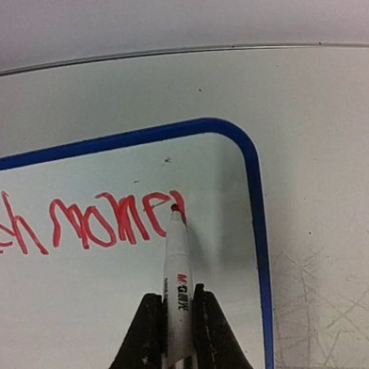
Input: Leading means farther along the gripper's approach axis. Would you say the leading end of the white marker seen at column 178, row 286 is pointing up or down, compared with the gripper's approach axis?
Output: Down
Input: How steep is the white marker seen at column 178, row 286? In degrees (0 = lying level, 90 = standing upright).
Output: 33 degrees
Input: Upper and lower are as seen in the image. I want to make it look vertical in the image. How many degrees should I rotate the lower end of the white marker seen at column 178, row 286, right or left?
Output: Turn it 1 degree left
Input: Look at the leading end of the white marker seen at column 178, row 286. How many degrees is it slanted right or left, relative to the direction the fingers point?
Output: 0 degrees
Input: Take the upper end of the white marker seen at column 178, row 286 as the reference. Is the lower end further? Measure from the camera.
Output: Nope
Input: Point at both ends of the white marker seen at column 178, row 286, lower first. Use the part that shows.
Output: column 179, row 368 and column 177, row 205
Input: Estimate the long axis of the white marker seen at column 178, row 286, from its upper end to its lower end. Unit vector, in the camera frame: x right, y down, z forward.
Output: (0.02, 0.38, -0.92)
